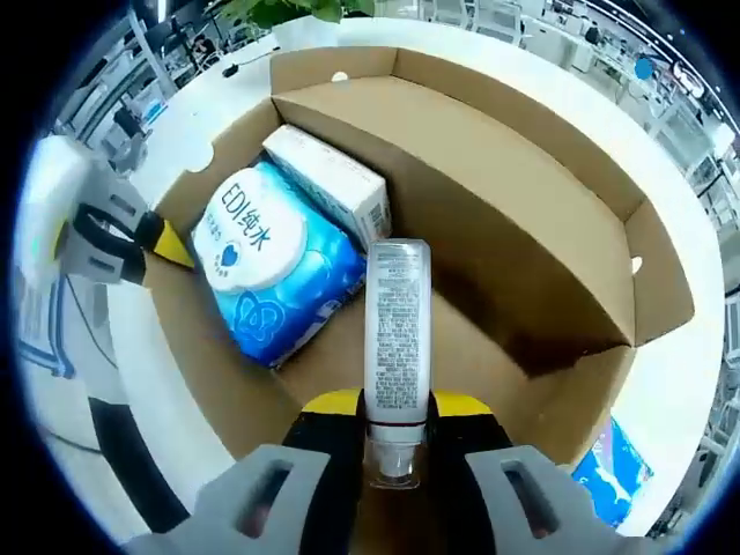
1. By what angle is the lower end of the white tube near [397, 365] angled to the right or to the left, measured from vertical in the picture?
left by 2 deg
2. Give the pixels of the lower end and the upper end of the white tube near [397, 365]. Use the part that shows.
[393, 488] and [399, 239]
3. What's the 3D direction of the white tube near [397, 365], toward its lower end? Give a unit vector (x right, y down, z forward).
(-0.03, 0.99, -0.14)
